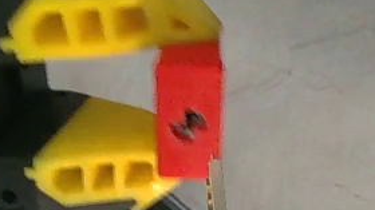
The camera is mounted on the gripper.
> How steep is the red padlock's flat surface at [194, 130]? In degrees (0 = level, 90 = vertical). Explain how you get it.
Normal (right, down, forward): (-0.05, 0.38, -0.92)
Up: (-0.76, -0.10, -0.65)
Result: 53 degrees
